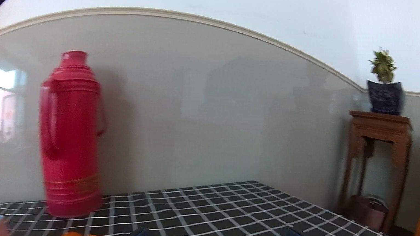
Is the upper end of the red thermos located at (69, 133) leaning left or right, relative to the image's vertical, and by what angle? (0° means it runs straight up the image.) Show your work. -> Ends: upper (78, 50); lower (76, 217)
Result: 1 deg right
